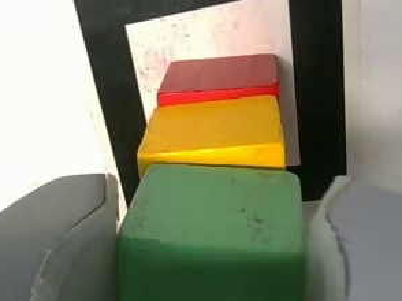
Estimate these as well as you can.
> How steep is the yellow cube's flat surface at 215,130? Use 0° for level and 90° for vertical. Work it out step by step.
Normal (right, down, forward): x=-0.11, y=-0.89, z=-0.44
Up: x=-0.06, y=0.41, z=-0.91
Result: 87°
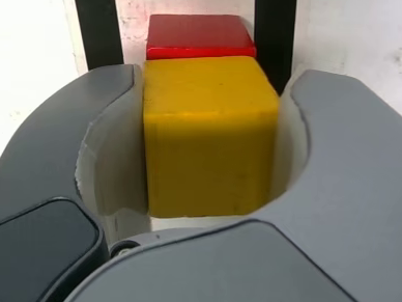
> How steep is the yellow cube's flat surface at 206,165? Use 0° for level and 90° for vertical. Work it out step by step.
Normal (right, down, forward): x=0.08, y=0.52, z=-0.85
Up: x=0.07, y=0.59, z=-0.80
Result: 5°
